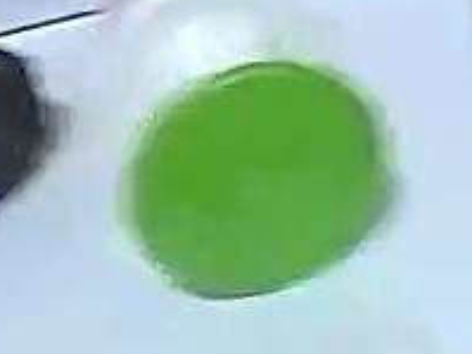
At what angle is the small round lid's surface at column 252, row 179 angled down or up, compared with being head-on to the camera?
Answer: Down by 30°
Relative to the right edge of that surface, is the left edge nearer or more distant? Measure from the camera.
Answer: Nearer
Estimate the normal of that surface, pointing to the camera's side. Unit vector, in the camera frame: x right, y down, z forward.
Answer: (0.17, 0.49, -0.85)
